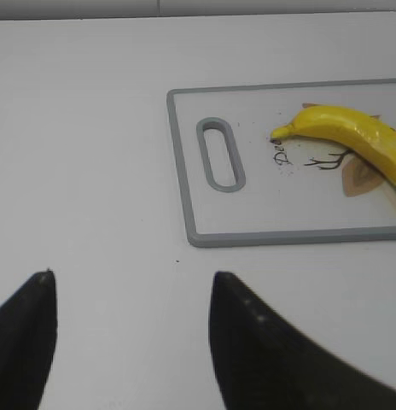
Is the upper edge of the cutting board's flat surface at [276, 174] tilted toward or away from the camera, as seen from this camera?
Away

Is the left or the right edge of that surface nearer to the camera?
Left

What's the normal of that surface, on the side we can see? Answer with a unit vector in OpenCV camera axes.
[0.11, -0.61, -0.79]

